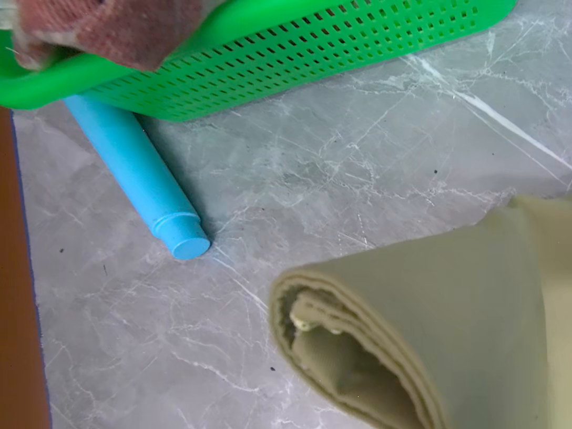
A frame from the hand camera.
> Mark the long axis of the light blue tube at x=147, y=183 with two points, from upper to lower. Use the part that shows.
x=86, y=93 and x=197, y=256
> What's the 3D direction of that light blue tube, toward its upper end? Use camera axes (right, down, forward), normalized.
[-0.46, -0.75, 0.48]
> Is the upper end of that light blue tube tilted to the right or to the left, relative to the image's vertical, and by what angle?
Left by 34 deg.
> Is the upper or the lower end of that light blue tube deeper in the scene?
Upper.
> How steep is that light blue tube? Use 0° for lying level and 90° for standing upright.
5 deg.
